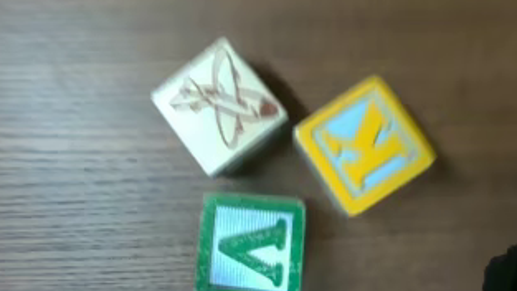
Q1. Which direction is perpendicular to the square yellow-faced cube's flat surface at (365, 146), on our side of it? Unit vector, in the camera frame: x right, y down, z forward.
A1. x=-0.05, y=-0.06, z=-1.00

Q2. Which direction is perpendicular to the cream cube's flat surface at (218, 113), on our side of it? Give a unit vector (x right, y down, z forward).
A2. x=-0.07, y=-0.06, z=-1.00

